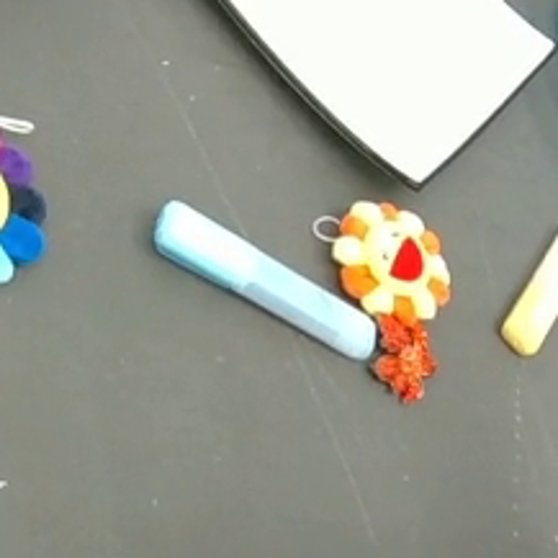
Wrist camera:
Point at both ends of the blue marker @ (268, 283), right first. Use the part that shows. (376, 347) and (158, 217)
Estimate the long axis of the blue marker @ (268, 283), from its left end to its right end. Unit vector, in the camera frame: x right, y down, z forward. (0.80, 0.47, 0.37)
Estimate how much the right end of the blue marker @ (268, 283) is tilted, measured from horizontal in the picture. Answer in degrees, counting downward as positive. 31
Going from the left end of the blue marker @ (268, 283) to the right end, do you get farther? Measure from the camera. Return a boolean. true
